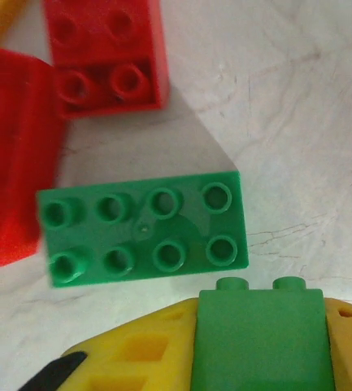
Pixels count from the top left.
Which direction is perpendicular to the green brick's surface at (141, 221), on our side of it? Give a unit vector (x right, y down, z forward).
[-0.20, 0.05, -0.98]
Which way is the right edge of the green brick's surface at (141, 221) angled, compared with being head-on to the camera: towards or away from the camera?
towards
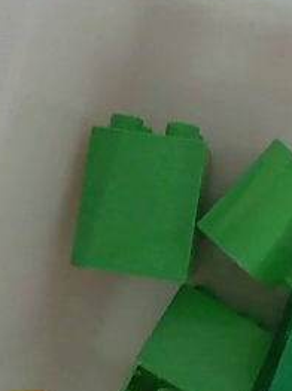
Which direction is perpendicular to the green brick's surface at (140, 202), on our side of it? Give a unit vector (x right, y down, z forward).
[-0.14, -0.08, -0.99]
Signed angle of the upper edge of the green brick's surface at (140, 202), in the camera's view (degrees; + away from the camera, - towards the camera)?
4
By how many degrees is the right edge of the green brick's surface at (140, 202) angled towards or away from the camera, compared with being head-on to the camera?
9 deg towards
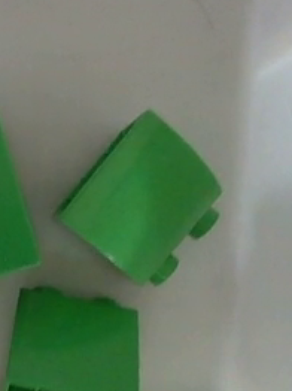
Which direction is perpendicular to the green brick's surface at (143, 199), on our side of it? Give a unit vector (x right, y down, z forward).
[0.39, 0.09, -0.92]
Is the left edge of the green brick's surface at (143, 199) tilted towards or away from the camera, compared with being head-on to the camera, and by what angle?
23 deg towards
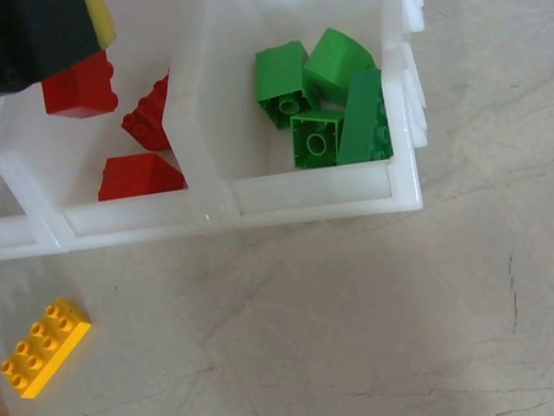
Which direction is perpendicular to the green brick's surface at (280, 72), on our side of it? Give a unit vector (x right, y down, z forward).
[-0.42, -0.45, -0.79]
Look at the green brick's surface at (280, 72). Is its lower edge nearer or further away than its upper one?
nearer
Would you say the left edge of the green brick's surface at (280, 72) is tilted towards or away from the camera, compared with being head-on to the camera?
away
